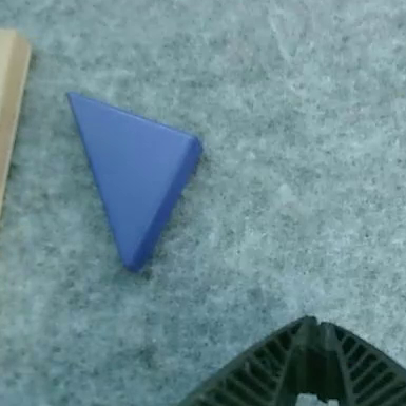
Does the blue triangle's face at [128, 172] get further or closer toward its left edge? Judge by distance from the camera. further
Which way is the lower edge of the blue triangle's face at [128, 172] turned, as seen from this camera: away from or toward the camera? toward
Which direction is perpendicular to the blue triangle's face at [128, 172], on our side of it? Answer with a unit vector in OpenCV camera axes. [-0.31, -0.31, -0.90]
